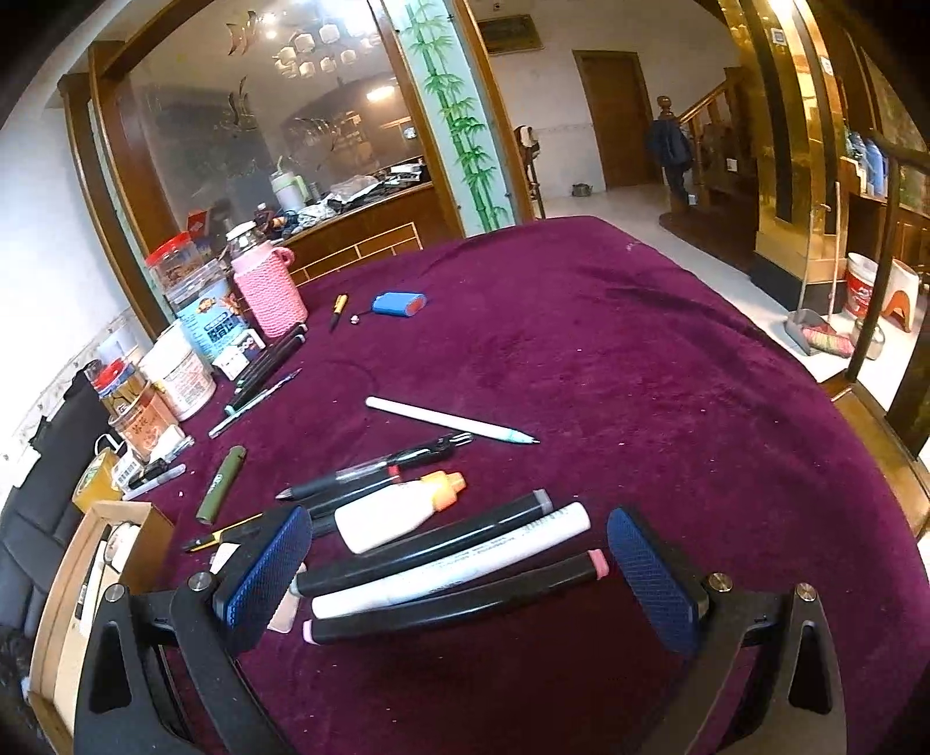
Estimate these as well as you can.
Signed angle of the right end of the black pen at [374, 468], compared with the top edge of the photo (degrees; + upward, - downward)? 17
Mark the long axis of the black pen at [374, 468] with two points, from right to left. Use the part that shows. [473, 437] and [275, 496]
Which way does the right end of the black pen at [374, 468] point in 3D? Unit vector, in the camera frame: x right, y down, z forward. (0.95, -0.31, 0.03)
